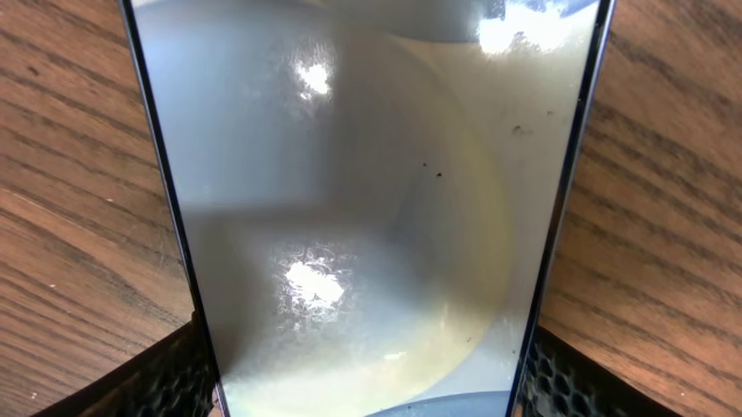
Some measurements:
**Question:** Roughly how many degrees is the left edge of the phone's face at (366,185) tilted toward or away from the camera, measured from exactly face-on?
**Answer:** 2 degrees toward

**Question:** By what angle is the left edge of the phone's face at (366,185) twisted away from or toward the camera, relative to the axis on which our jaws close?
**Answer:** 3 degrees toward

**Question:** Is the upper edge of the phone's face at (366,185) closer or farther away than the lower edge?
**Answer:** closer

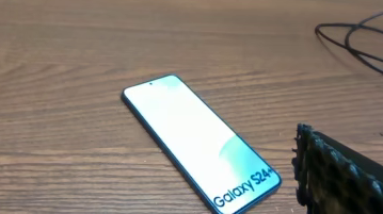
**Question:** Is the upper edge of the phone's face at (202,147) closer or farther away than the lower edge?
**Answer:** farther away

